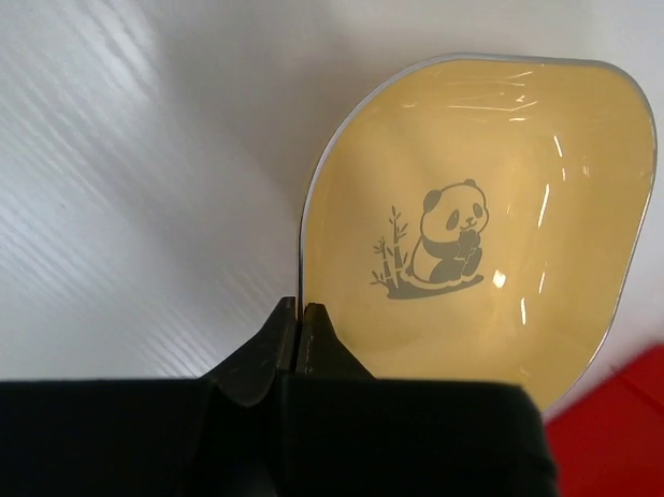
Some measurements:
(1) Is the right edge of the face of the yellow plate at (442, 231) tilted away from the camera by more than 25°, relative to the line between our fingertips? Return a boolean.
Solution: False
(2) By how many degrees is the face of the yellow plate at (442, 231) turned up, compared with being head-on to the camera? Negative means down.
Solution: -13
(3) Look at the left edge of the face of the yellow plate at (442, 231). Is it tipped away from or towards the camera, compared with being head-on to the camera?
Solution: Towards.
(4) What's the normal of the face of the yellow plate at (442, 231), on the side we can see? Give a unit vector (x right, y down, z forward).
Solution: [0.25, 0.23, -0.94]
